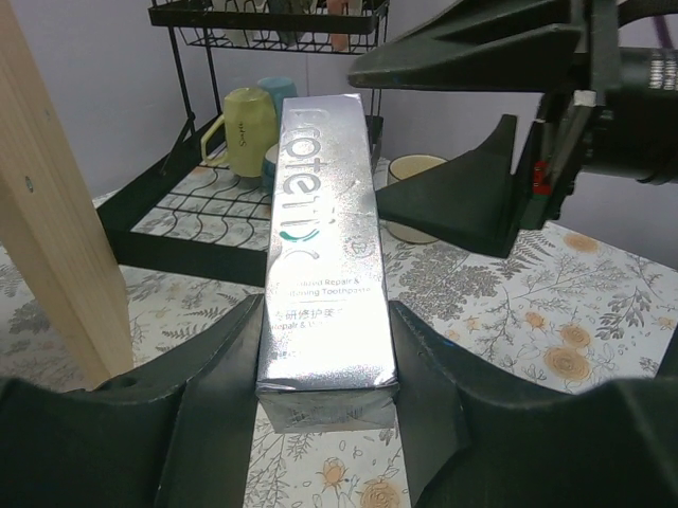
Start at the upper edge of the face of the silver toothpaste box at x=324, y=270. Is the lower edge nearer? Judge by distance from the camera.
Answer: Yes.
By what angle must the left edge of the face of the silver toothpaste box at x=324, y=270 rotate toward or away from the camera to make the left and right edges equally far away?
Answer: Turn it toward the camera by 4°.
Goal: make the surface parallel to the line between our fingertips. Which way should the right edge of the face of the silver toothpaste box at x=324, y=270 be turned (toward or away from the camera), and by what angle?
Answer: Turn it away from the camera by 3°.
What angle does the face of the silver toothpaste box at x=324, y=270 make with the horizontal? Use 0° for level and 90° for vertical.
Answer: 10°.
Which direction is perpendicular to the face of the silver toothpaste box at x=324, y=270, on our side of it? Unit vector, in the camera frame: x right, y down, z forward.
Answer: x=-0.03, y=-0.65, z=-0.76
